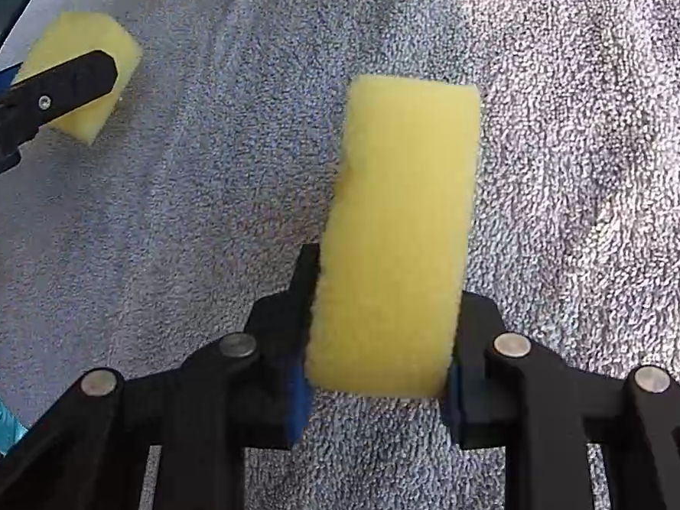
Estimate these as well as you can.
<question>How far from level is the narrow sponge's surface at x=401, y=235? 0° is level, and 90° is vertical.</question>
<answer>20 degrees</answer>
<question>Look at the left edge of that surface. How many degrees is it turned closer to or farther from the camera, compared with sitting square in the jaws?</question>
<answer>Farther by 2 degrees</answer>
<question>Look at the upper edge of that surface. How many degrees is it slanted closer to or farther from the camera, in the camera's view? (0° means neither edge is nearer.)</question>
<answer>Farther by 6 degrees</answer>
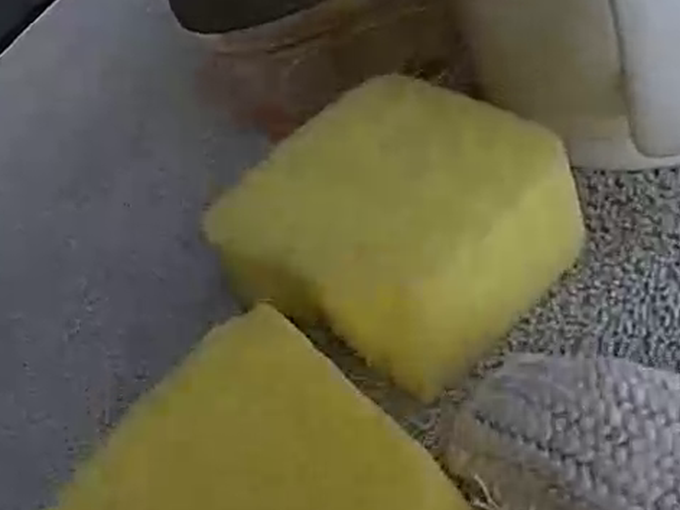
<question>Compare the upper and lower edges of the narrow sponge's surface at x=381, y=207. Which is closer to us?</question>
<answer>Lower</answer>
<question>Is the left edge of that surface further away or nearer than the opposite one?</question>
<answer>Further away</answer>
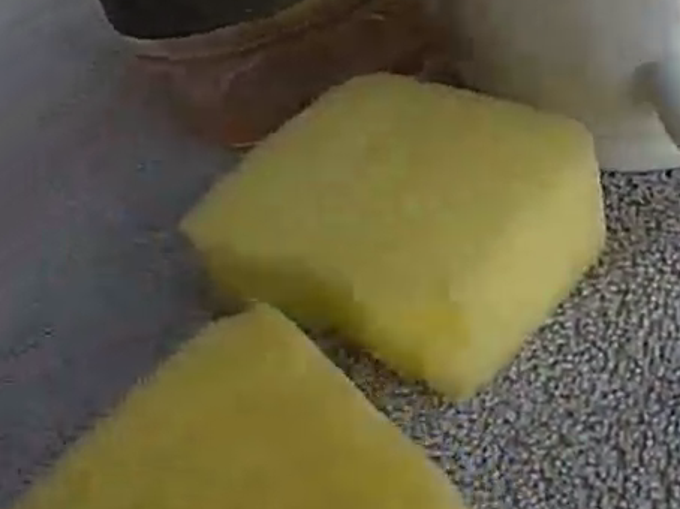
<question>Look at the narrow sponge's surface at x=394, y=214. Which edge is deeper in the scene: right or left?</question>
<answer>Left</answer>
